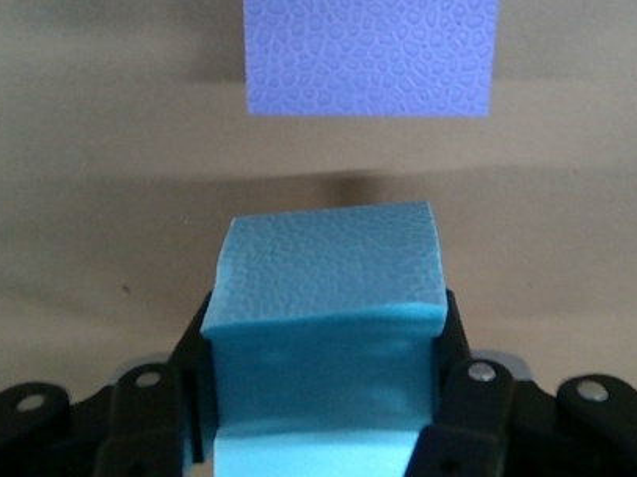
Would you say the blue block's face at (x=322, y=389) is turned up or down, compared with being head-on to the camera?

down

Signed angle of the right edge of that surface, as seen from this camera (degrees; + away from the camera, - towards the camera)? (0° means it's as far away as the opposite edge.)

-2

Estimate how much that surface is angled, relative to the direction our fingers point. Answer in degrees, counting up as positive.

-1

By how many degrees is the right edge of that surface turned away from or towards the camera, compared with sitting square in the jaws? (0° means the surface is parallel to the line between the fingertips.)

2° away

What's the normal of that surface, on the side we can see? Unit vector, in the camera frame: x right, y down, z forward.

(-0.04, 0.35, -0.94)

